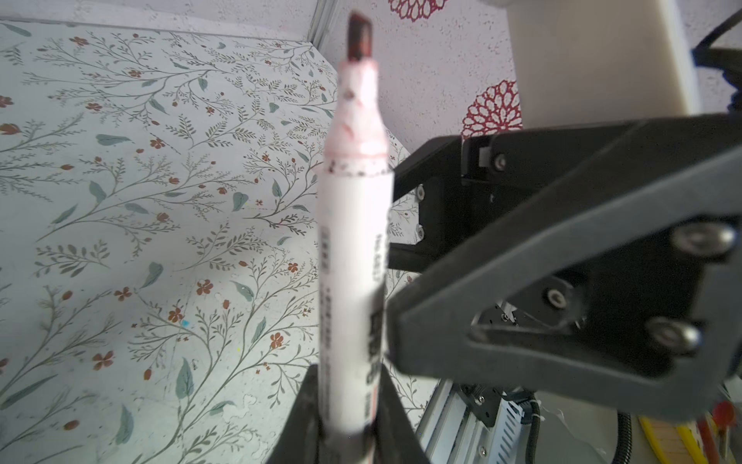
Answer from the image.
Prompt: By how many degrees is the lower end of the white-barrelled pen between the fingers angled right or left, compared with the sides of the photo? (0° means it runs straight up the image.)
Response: 1 degree left.

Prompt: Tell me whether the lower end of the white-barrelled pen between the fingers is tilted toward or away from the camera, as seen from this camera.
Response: Away from the camera.

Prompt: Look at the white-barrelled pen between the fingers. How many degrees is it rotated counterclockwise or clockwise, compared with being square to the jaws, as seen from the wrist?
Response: 1 degree clockwise.

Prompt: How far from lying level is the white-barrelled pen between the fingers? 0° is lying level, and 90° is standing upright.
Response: 42 degrees.

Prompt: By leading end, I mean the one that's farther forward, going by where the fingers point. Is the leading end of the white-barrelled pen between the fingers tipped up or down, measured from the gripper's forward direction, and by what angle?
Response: 75 degrees up.

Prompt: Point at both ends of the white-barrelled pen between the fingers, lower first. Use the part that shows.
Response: <346, 463> and <356, 12>

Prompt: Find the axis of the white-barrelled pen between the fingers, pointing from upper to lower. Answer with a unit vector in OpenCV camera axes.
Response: [-0.04, 0.98, 0.21]

